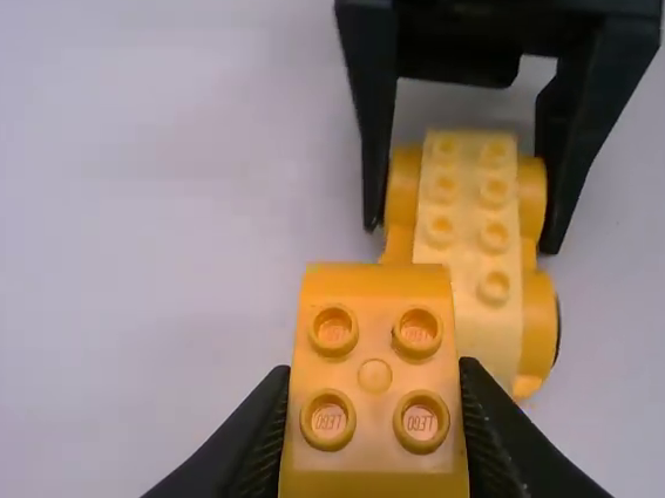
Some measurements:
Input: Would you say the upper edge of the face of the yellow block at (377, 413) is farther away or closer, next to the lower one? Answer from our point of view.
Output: Farther away
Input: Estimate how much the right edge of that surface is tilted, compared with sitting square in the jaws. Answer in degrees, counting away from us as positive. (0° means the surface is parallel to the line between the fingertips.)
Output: 0
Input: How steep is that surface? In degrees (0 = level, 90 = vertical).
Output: 3°
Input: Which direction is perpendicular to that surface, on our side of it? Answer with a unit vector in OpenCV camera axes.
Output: x=-0.08, y=-0.51, z=-0.86
